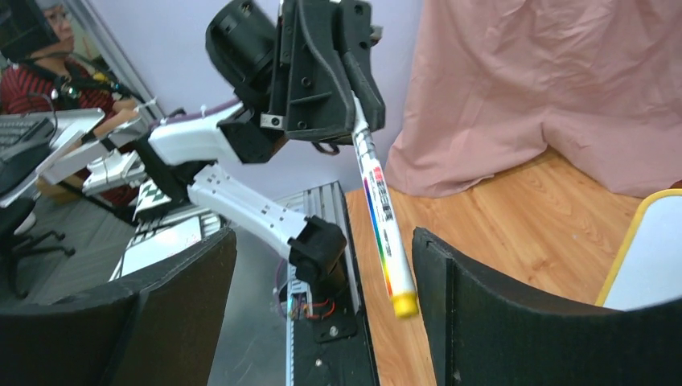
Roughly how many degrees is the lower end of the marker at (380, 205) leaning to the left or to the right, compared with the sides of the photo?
Right by 14 degrees.
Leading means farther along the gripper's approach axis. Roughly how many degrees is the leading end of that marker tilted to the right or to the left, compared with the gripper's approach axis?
Left by 7 degrees.
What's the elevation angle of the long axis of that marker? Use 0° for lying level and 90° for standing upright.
11 degrees.
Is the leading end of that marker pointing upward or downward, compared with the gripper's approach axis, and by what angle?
Down by 1 degree.
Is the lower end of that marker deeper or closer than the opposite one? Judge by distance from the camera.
Closer.
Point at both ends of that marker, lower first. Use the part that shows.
(408, 317) and (352, 98)
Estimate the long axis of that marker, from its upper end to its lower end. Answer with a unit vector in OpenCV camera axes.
(0.12, 0.75, -0.65)
